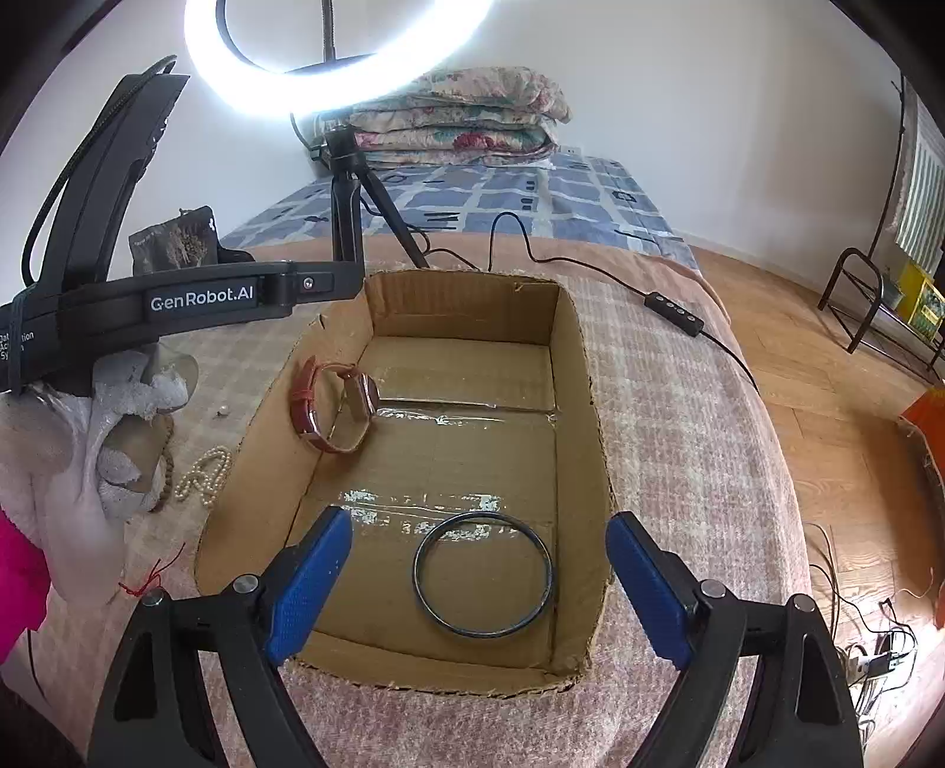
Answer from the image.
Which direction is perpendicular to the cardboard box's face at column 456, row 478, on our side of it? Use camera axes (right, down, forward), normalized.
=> x=-0.03, y=-0.72, z=-0.70
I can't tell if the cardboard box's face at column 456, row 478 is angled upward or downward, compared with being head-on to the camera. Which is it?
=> upward
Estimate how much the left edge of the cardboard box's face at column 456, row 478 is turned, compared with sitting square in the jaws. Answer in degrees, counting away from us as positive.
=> 1
